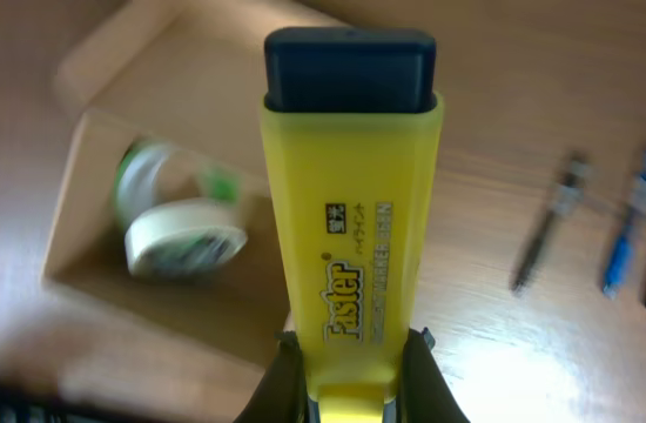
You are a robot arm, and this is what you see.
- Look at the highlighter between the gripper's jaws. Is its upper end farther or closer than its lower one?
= closer
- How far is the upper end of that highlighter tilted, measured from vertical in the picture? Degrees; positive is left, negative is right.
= 1
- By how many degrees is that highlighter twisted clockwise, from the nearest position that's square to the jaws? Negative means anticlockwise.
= -1
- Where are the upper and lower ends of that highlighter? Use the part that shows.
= (349, 27) and (357, 422)
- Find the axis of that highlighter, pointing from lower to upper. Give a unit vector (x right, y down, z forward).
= x=-0.06, y=-0.84, z=-0.53
